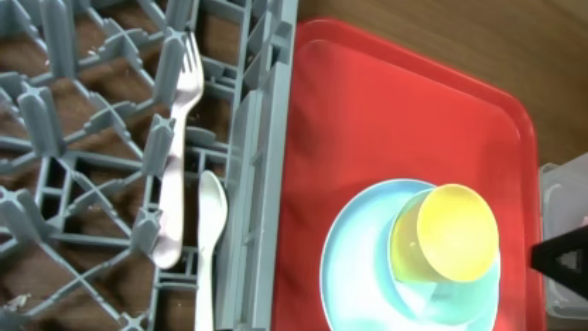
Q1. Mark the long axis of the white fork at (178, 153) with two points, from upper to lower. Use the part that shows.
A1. (194, 33) and (163, 268)

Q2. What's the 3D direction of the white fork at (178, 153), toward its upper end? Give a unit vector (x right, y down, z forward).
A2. (0.10, -0.95, 0.29)

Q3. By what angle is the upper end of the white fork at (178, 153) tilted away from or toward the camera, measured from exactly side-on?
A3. away from the camera by 17 degrees

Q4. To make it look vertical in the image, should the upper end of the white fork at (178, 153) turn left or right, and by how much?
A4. turn it left by 7 degrees

